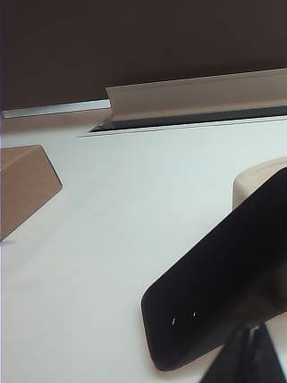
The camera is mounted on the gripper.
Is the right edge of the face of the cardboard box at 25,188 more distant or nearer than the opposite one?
More distant
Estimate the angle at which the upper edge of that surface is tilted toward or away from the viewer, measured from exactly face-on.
6° away from the viewer
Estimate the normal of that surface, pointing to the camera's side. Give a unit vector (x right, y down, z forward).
x=0.85, y=-0.07, z=-0.52
